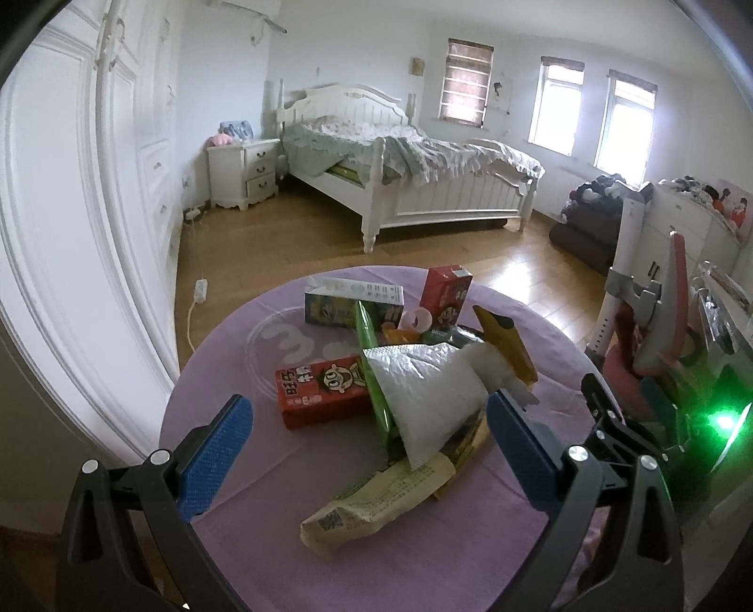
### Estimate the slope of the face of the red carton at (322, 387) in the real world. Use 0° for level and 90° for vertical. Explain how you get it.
Normal (right, down, forward): (0.09, -0.79, -0.61)
Up: (0.15, -0.78, -0.60)
Result: 3 degrees

